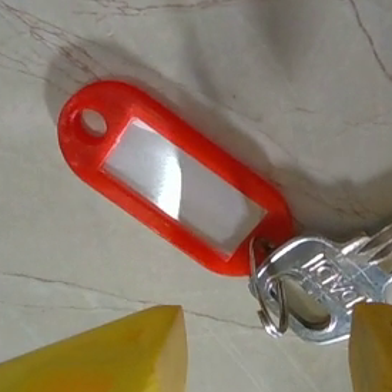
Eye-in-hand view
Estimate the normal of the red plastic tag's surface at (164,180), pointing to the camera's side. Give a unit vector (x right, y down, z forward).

[-0.24, 0.48, -0.85]

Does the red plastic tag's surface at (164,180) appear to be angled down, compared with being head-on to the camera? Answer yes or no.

yes

